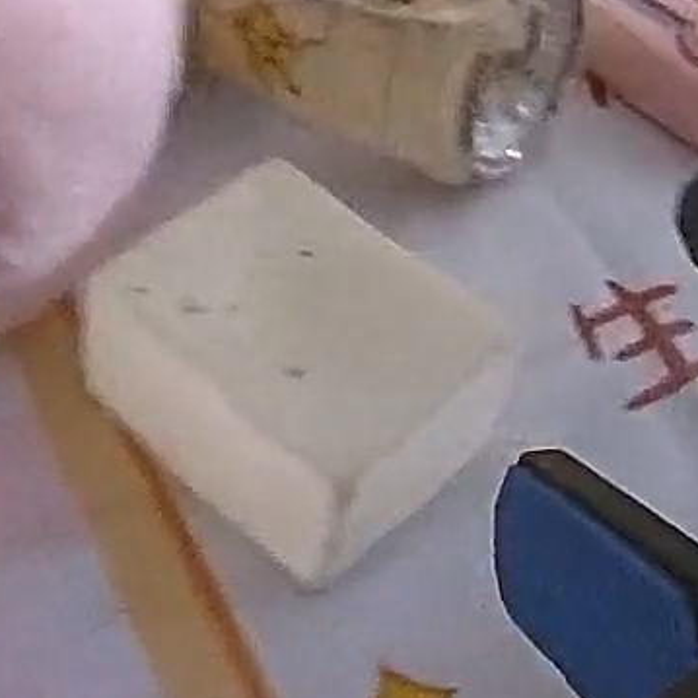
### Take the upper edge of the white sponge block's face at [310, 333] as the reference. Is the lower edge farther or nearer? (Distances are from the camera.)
nearer

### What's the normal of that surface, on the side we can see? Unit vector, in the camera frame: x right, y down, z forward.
[0.16, -0.59, -0.79]

